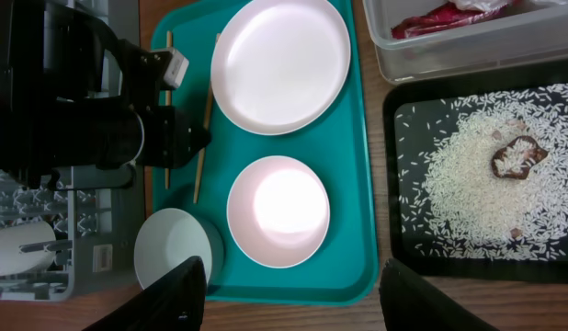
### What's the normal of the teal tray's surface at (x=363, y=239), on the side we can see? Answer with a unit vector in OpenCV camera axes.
x=-0.37, y=-0.08, z=-0.92

